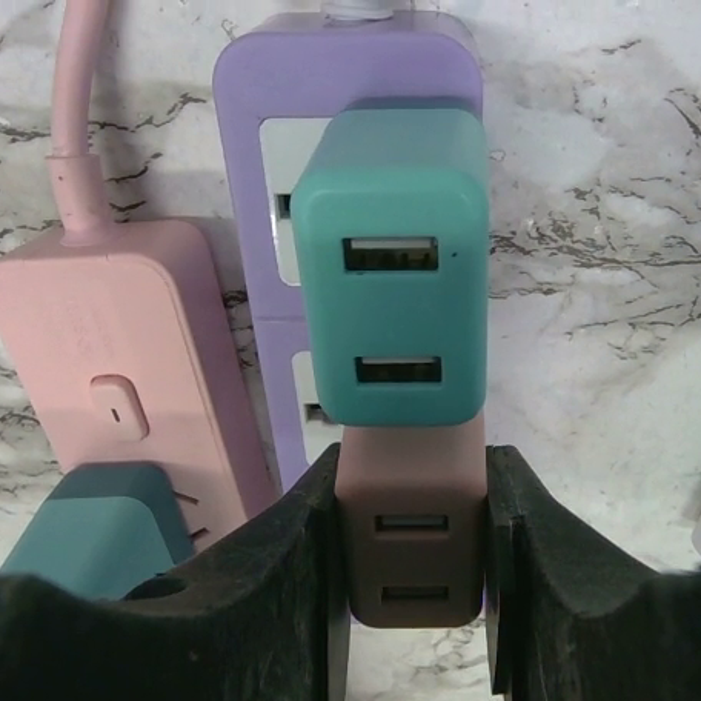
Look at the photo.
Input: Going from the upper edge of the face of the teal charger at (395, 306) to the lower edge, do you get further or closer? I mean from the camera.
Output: further
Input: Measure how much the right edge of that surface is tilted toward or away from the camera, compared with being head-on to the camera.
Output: 2° toward
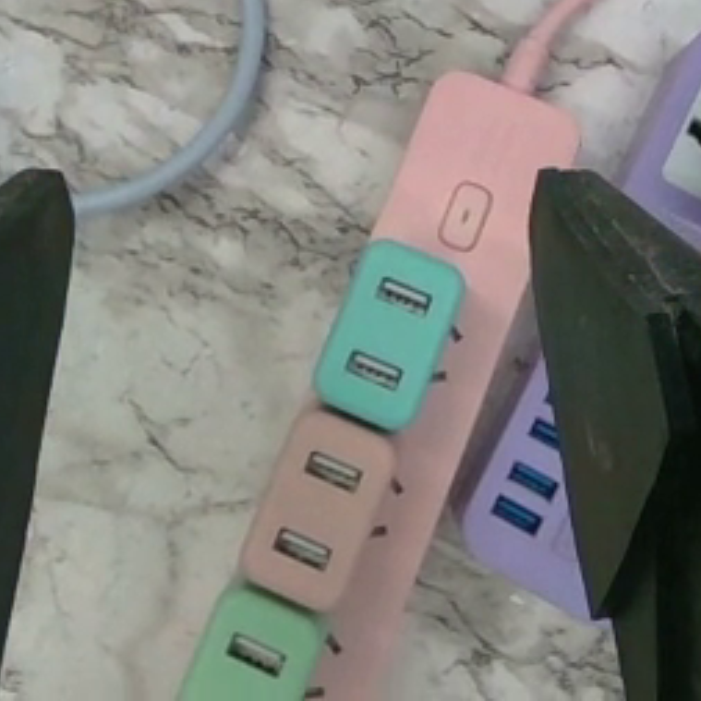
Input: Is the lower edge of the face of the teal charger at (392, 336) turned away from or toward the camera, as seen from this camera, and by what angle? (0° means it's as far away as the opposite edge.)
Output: 1° away
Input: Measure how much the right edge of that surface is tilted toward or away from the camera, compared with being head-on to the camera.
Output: 1° toward
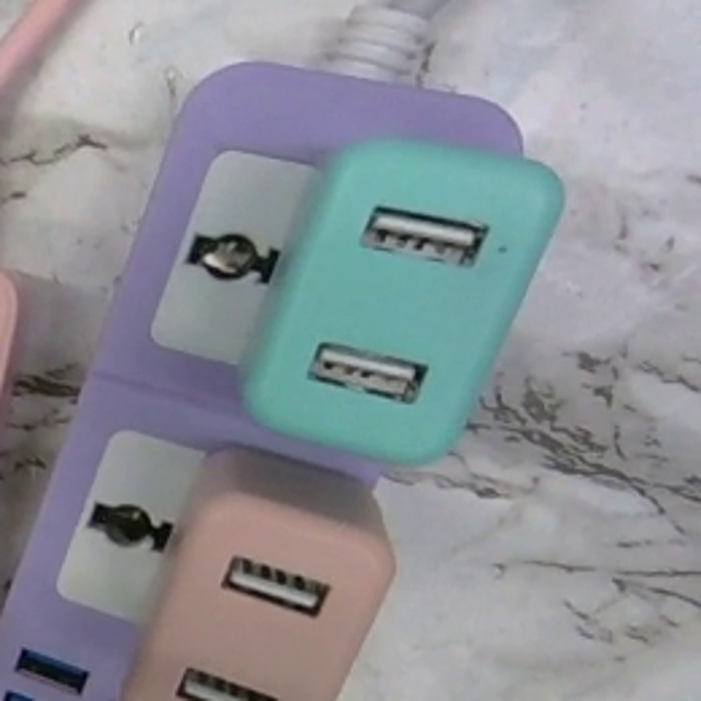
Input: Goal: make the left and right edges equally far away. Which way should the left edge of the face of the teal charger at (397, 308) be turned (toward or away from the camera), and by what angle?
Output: turn it 6° away from the camera
